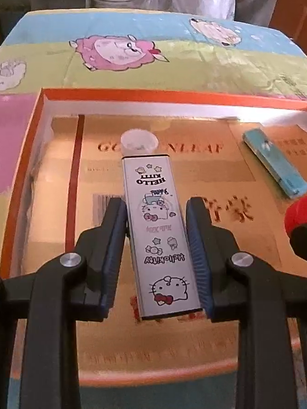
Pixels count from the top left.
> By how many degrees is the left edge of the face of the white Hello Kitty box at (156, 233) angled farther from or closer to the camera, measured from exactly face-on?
Closer to the camera by 4 degrees.
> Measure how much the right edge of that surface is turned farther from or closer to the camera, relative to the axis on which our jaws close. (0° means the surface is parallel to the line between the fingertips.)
Farther from the camera by 4 degrees.
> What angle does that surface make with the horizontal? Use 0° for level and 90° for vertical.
9 degrees.
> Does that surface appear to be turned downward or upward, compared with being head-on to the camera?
Upward.
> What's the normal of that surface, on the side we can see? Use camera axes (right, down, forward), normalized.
x=0.06, y=-0.41, z=-0.91
